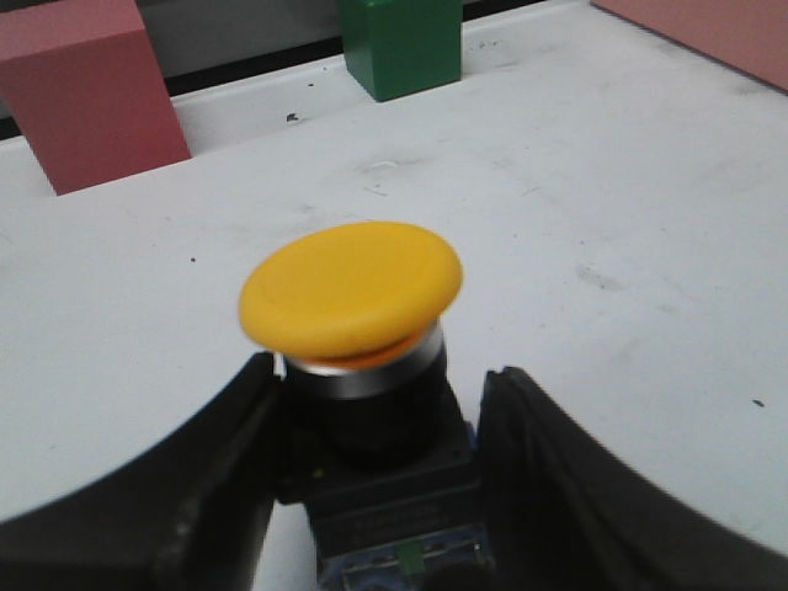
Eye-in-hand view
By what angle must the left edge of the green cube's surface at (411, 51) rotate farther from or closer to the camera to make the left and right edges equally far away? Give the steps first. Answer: Normal (right, down, forward): (0.35, 0.65, -0.67)
Result: Turn it 24 degrees farther from the camera.
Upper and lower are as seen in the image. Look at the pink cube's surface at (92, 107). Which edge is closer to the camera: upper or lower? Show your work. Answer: Normal (right, down, forward): (0.40, 0.62, -0.67)
Result: Upper.
